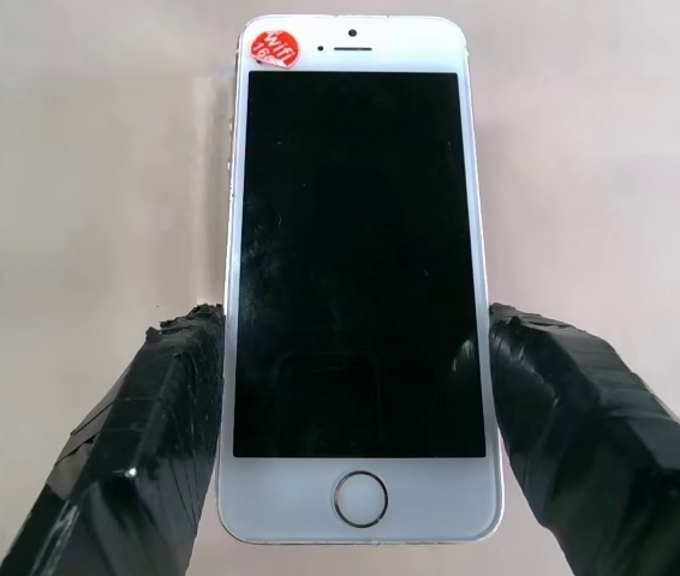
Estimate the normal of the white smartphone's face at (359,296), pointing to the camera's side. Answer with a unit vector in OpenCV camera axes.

[0.04, -0.25, -0.97]

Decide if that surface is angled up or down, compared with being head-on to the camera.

Up.

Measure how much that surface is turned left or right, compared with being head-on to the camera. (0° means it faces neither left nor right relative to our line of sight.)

5 degrees right.

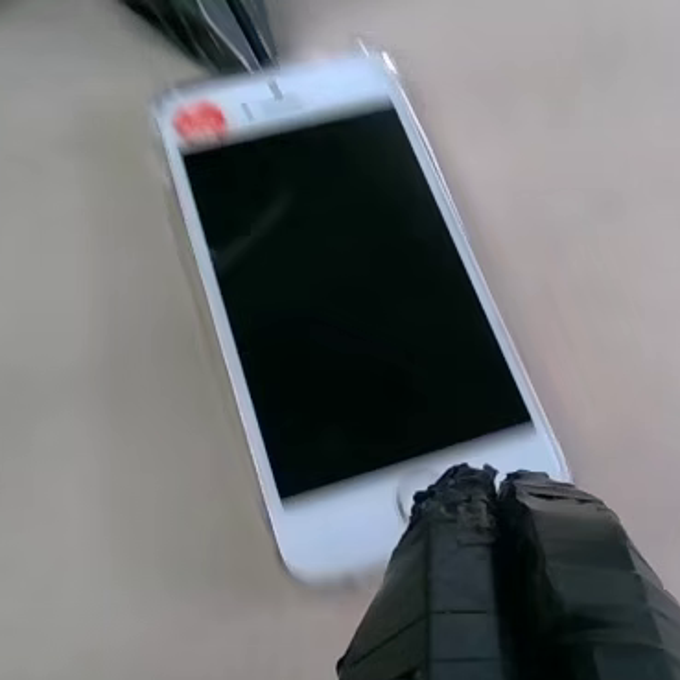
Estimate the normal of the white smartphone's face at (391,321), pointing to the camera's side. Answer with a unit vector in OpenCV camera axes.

[-0.05, -0.45, -0.89]

